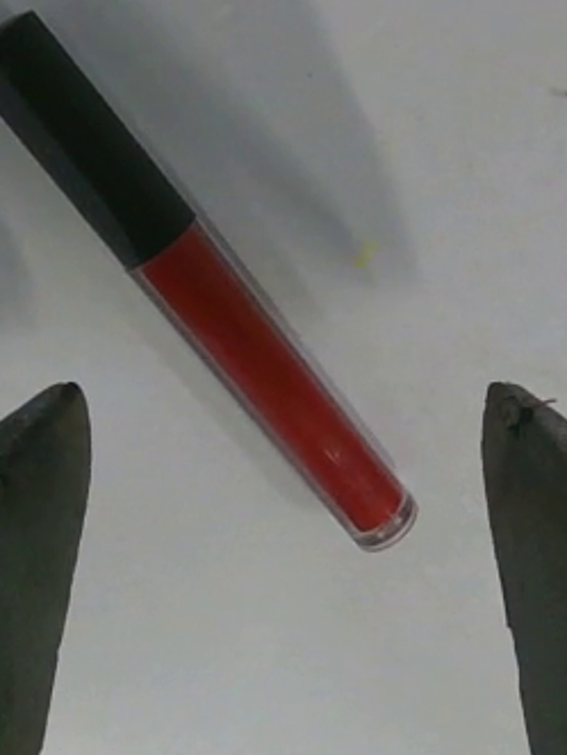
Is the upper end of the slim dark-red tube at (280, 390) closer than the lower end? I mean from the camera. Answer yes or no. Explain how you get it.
Ends: upper (165, 245); lower (399, 538)
Axis, lower to upper (right, down, forward): (-0.57, -0.72, -0.39)
Result: Yes.
